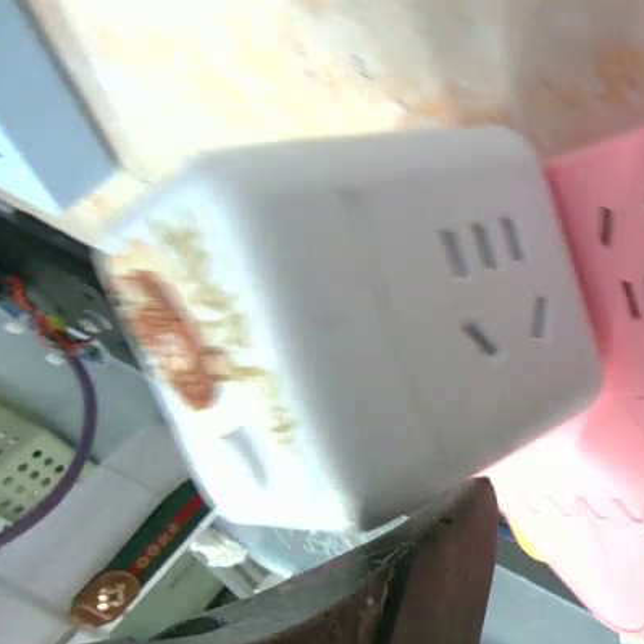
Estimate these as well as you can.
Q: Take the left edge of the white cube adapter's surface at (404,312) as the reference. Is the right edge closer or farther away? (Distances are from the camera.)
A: Farther away.
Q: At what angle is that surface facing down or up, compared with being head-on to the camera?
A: Up by 6°.
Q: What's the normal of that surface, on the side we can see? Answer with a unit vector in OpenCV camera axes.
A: x=0.44, y=-0.07, z=-0.90
